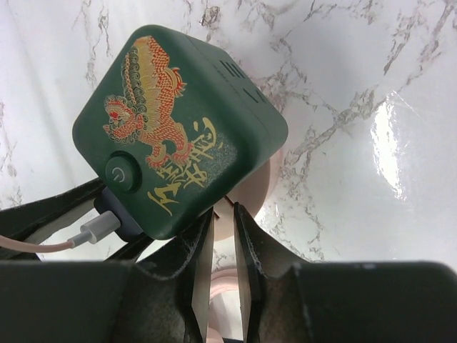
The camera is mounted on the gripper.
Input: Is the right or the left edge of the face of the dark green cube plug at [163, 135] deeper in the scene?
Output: left
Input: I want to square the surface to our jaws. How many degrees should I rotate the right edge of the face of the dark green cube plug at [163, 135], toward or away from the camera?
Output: turn it away from the camera by 21 degrees
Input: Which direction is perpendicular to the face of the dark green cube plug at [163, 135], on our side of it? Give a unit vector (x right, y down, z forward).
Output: (-0.35, 0.24, -0.90)
